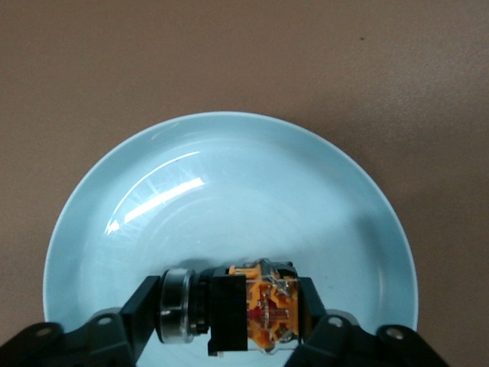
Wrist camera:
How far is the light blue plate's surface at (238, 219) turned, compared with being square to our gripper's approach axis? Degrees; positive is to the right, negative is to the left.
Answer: -3
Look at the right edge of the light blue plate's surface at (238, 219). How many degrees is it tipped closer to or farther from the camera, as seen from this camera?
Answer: closer by 5 deg
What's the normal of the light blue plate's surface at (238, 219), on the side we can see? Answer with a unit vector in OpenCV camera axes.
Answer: (-0.07, 0.06, -1.00)
